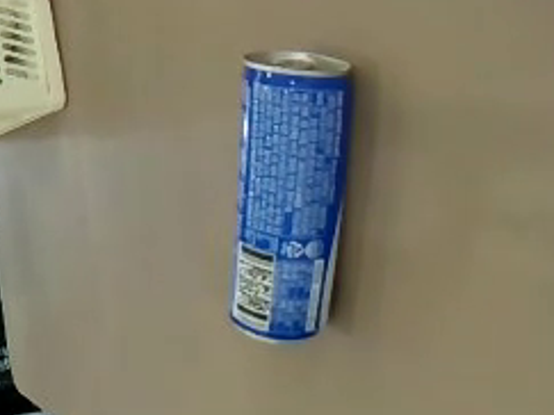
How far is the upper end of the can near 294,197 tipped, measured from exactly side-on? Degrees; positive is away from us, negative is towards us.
-18

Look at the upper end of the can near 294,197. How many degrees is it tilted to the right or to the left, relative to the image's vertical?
Right by 4°.

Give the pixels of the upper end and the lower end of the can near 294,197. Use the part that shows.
301,52 and 279,341

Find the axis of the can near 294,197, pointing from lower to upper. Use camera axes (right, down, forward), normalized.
(0.08, -0.94, -0.32)

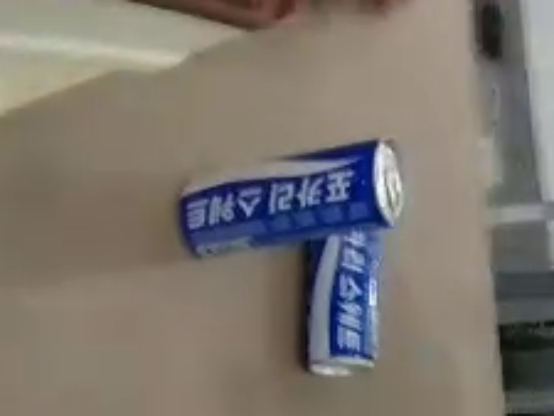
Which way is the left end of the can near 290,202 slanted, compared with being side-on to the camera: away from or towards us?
Away.

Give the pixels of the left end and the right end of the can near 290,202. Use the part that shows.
180,225 and 401,183

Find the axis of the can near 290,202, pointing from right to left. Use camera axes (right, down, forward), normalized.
(-0.87, 0.15, 0.48)

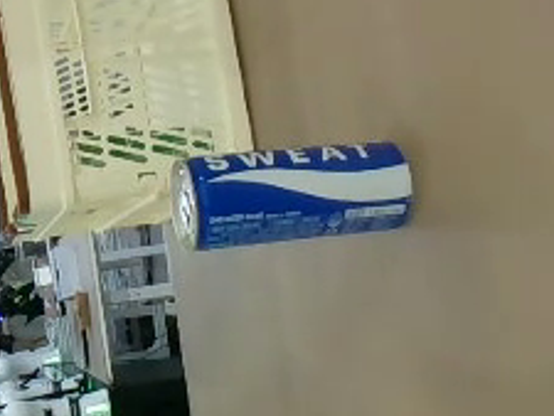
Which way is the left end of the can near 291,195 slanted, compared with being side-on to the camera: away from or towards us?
Towards.

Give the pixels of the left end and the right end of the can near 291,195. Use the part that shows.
172,210 and 411,182

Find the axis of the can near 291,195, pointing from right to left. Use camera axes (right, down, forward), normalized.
(-0.95, 0.12, -0.30)

